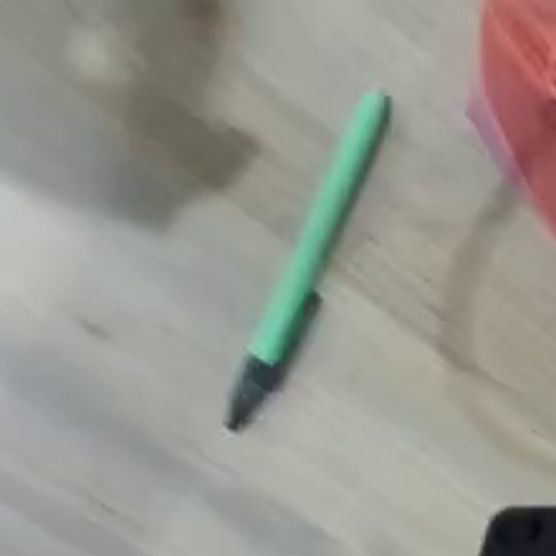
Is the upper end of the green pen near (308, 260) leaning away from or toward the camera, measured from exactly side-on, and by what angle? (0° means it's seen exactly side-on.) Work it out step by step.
Ends: upper (381, 93); lower (235, 430)
Axis, lower to upper (right, down, forward): [0.36, -0.89, -0.29]
Result: toward the camera by 16 degrees
